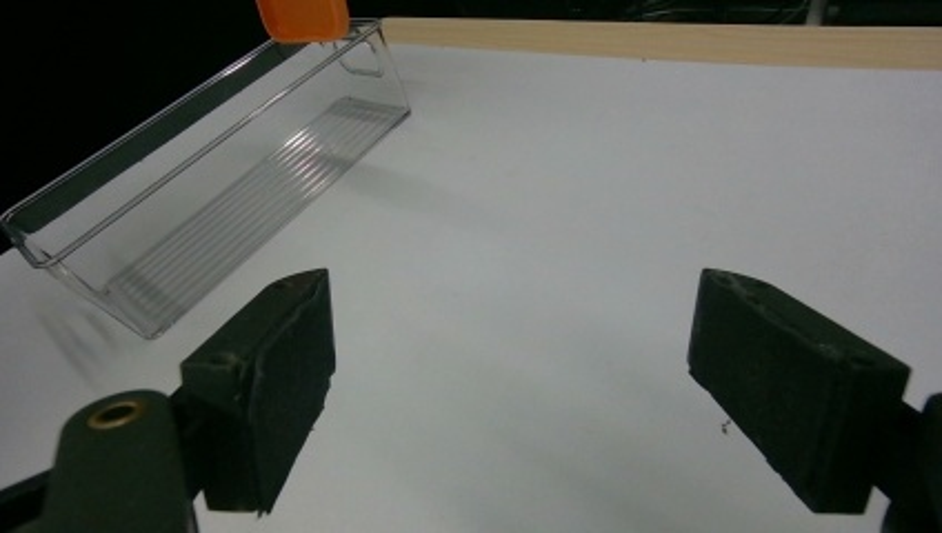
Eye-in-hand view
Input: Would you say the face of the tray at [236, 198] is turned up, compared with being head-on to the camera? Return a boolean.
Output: true
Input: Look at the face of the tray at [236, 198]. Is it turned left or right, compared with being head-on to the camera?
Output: left
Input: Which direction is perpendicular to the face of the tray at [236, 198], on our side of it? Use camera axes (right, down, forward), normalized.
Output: (-0.23, -0.63, -0.74)
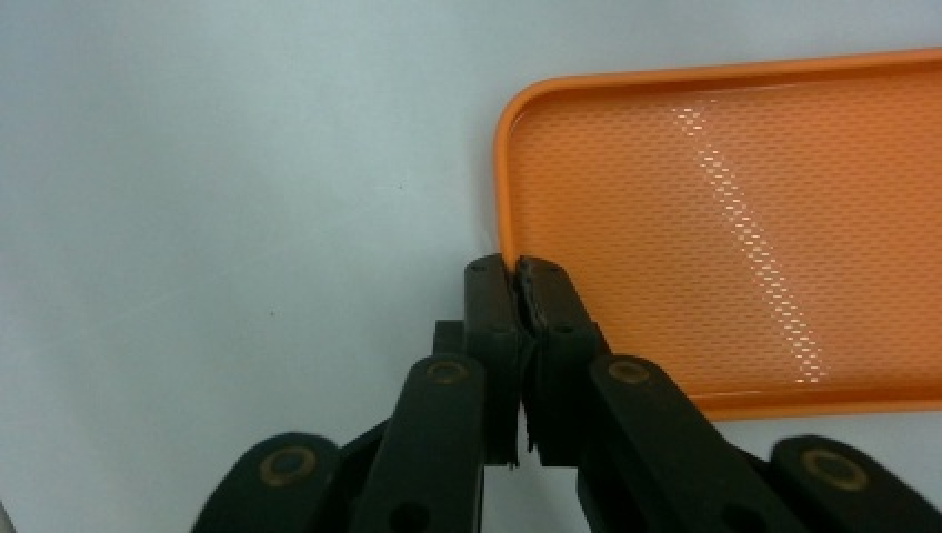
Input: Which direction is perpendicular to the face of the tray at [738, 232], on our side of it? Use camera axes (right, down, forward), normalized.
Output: (-0.01, 0.05, -1.00)
